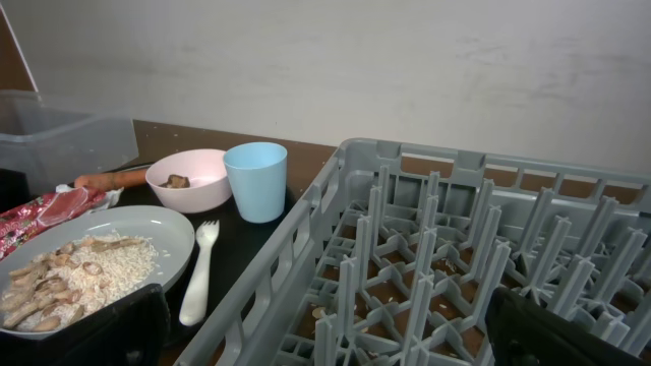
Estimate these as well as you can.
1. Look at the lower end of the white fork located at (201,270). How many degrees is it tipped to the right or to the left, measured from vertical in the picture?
left by 10 degrees
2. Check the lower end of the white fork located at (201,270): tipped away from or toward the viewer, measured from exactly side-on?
toward
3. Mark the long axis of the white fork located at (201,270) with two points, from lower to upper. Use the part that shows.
(191,326) and (210,219)
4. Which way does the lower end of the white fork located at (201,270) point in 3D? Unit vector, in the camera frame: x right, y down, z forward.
(0.18, 0.50, -0.84)
